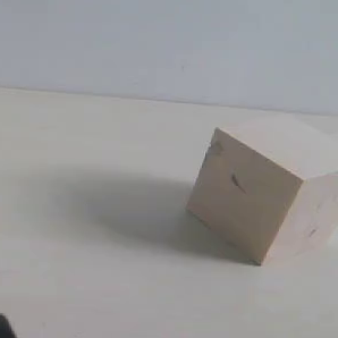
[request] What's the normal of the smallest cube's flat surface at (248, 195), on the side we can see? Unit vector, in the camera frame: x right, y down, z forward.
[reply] (-0.71, 0.17, -0.69)
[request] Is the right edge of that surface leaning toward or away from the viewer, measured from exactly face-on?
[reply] toward
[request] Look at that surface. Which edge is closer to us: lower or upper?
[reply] upper
